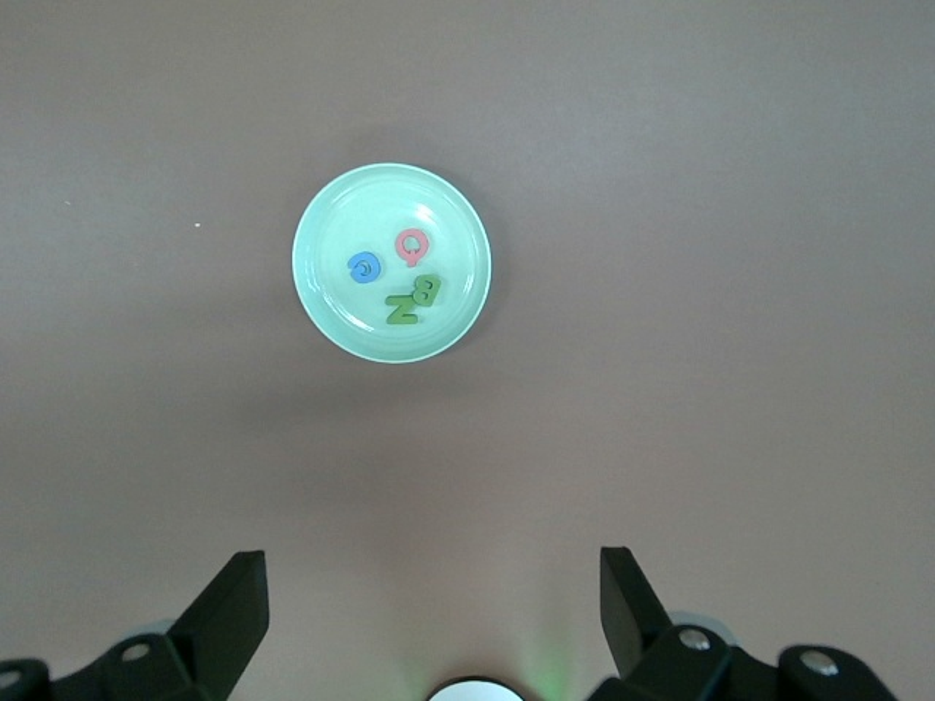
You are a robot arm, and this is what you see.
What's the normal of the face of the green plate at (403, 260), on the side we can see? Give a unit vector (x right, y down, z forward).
(-0.03, 0.23, -0.97)
